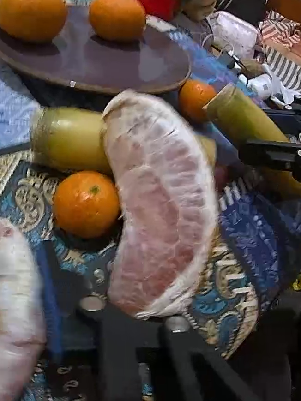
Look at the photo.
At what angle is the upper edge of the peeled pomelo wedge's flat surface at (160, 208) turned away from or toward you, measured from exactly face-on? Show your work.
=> Normal (right, down, forward): [0.01, -0.14, -0.99]
Result: away by 6 degrees
